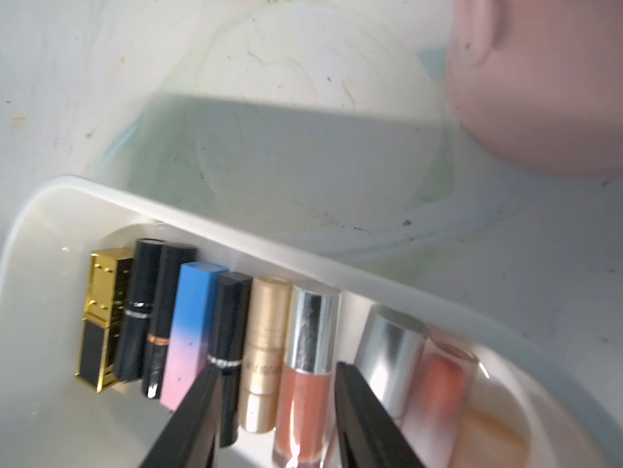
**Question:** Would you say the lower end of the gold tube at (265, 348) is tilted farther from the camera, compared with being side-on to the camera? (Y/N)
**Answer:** Y

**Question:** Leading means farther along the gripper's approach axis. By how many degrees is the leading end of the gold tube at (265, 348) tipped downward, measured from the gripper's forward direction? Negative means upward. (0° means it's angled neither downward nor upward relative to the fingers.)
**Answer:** -63

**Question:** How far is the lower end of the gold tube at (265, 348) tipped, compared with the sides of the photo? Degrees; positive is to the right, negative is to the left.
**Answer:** -7

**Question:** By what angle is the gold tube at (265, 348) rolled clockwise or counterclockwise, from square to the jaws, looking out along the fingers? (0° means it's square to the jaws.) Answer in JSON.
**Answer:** {"direction": "CW", "degrees": 8}

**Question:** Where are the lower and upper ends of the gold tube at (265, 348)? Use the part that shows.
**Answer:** (255, 433) and (273, 277)

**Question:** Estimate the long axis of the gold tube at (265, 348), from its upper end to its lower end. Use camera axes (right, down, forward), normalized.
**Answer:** x=-0.13, y=0.99, z=0.07

